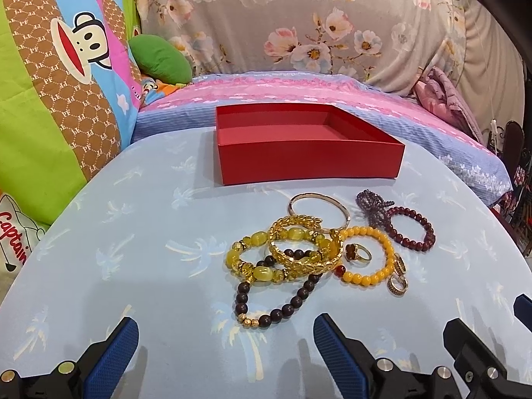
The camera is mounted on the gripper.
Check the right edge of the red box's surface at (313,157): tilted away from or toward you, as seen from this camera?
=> away
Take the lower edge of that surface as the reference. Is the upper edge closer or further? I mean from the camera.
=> closer
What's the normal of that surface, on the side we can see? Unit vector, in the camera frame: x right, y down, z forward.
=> x=0.19, y=0.58, z=-0.79
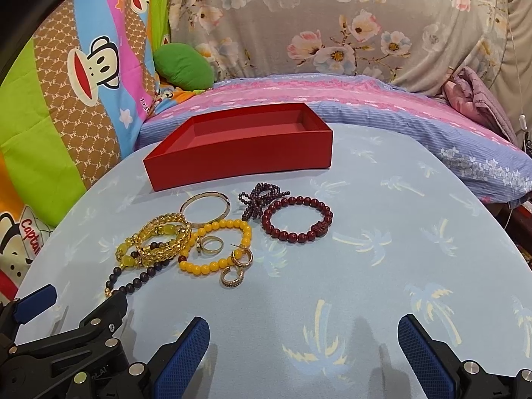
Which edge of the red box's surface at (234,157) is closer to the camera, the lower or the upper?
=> upper
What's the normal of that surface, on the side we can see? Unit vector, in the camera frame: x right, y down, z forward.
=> x=0.04, y=0.57, z=-0.82
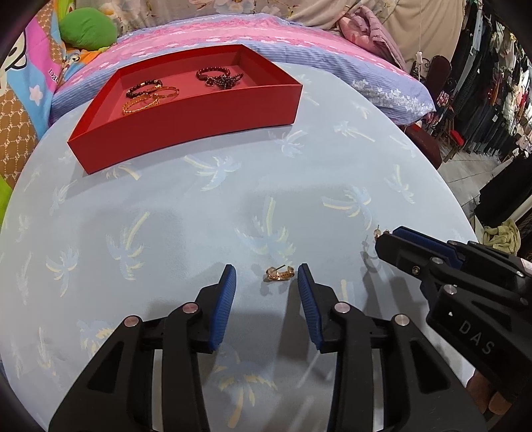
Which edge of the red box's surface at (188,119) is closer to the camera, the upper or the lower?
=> upper
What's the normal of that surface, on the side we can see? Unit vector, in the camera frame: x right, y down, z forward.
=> x=0.35, y=0.84, z=-0.42
